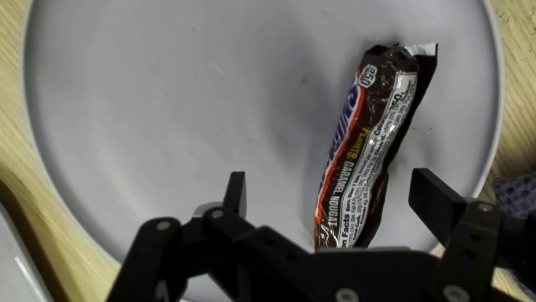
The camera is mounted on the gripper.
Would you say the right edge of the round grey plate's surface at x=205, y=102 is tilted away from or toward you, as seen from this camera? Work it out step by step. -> Normal (right, down, forward): (-0.12, 0.33, -0.94)
Result: toward me
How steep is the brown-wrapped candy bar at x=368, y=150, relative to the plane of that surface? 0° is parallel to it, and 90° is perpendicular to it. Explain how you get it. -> Ends: upper x=405, y=37; lower x=333, y=256
Axis, lower to upper (right, down, forward): (0.19, -0.91, -0.36)
Other normal: (-0.12, 0.33, -0.94)
Result: 1°
